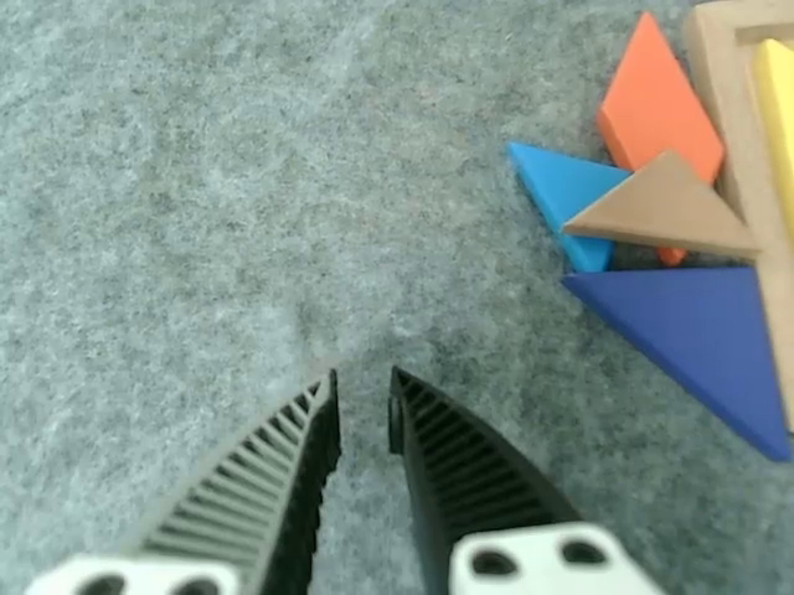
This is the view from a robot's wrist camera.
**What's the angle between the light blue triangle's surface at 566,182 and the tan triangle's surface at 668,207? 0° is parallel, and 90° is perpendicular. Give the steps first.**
Normal (right, down, forward): (0.00, -0.29, -0.96)
Other normal: (-0.03, -0.28, -0.96)
Result: 2°

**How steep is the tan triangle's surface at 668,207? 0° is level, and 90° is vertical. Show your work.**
Normal (right, down, forward): (-0.03, -0.28, -0.96)
Up: (-0.08, -0.26, -0.96)
Result: 3°

